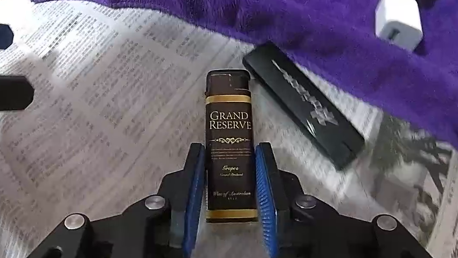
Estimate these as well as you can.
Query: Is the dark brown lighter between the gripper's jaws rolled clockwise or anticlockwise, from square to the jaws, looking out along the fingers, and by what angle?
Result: 1° anticlockwise.
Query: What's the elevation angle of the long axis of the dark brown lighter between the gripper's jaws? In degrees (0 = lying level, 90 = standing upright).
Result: 2°.
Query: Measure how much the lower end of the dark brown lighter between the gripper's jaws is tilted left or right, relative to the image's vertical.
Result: 0°.
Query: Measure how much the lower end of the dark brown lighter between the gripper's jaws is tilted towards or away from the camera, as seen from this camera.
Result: 16° towards.
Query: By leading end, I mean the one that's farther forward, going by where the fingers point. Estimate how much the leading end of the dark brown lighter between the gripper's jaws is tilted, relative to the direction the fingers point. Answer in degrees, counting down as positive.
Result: -47
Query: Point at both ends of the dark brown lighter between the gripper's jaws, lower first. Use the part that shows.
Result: 229,222 and 228,69
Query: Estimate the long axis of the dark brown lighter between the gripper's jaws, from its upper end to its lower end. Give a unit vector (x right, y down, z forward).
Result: [0.00, 0.95, -0.32]
